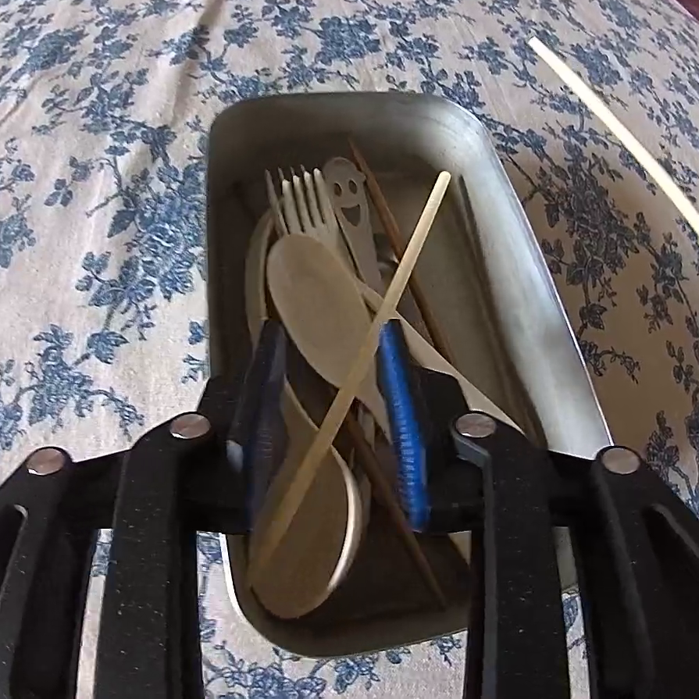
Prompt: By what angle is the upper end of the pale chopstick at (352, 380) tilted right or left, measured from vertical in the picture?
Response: 26 degrees right

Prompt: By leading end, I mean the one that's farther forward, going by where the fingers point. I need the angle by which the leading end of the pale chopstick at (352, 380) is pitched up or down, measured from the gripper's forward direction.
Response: 30 degrees up

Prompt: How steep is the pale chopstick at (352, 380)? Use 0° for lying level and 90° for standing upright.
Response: 5 degrees

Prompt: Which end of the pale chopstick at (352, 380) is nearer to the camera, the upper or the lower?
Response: lower

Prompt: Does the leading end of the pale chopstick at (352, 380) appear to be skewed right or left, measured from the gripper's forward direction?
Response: right

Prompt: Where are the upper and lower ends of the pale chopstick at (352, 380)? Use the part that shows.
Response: (446, 171) and (247, 580)

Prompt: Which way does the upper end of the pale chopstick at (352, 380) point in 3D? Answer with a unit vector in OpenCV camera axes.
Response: [0.39, -0.80, 0.46]

